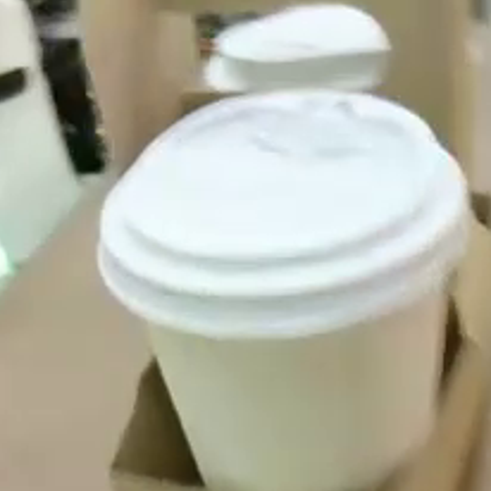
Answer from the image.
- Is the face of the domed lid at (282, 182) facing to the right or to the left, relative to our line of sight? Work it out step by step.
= Normal (right, down, forward): (-0.16, -0.72, -0.67)
Result: Left.
